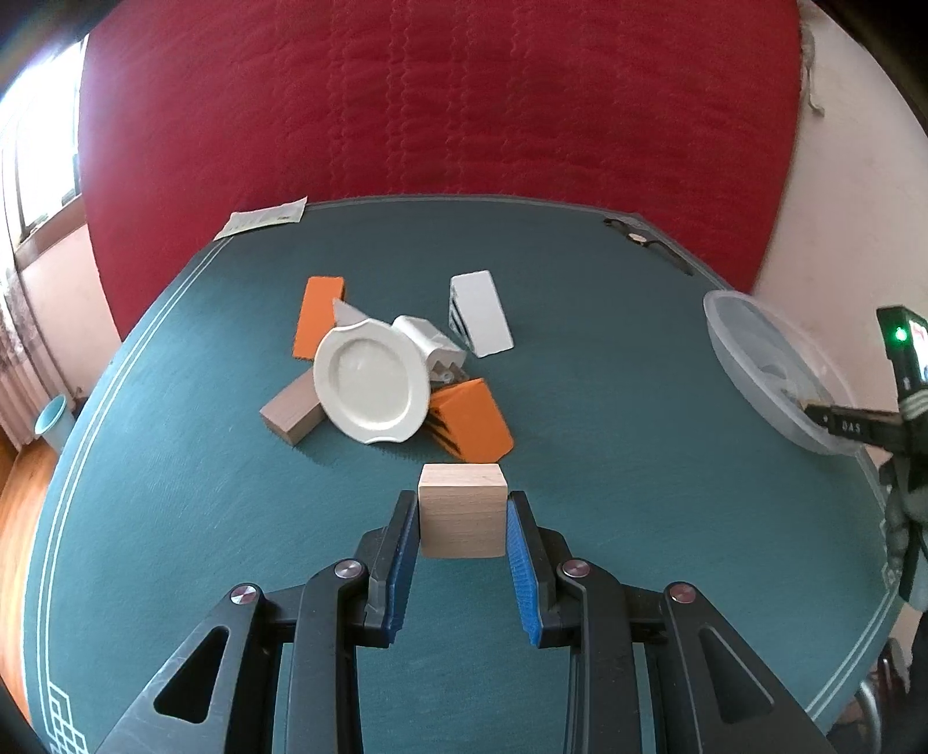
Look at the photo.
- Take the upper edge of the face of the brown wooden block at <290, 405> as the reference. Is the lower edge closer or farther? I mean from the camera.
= closer
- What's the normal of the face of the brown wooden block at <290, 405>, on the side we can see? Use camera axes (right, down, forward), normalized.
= x=0.09, y=-0.71, z=-0.70
